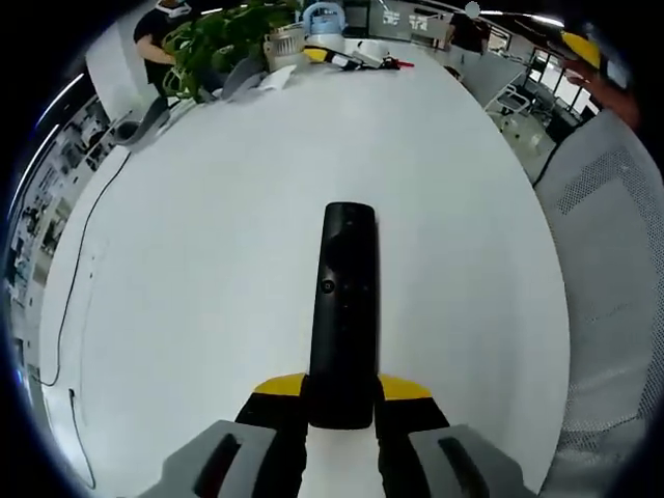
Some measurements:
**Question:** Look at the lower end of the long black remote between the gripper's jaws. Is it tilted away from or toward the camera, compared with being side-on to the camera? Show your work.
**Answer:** Ends: lower (338, 429); upper (352, 202)
Axis, upper to lower (right, down, forward): x=-0.09, y=0.87, z=-0.49
Result: toward

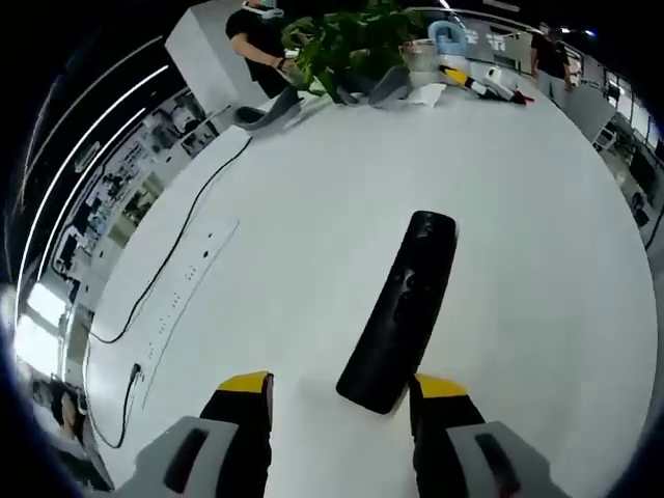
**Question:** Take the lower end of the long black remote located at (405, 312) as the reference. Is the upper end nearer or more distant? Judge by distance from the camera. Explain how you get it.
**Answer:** Ends: upper (438, 213); lower (362, 406)
Axis, lower to upper (right, down, forward): x=0.45, y=-0.80, z=0.39
Result: more distant

